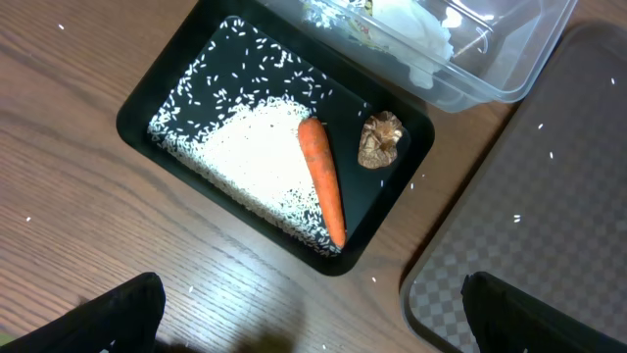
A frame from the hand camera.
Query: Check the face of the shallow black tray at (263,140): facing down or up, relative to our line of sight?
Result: Up.
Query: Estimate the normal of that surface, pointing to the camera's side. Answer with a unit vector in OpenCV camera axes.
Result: x=0.02, y=-0.07, z=-1.00
